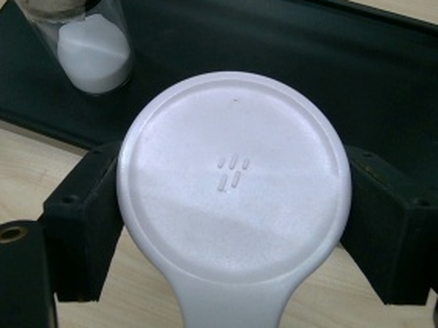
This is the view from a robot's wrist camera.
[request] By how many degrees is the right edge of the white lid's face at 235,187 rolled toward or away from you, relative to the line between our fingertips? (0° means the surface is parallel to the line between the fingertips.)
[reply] 3 degrees toward
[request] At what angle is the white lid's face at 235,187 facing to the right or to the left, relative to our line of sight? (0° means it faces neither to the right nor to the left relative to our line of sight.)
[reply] 4 degrees right
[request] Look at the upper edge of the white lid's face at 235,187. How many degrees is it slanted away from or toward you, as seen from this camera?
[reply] 14 degrees away
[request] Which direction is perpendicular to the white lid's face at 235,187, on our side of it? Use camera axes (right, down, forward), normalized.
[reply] x=0.02, y=-0.30, z=-0.95
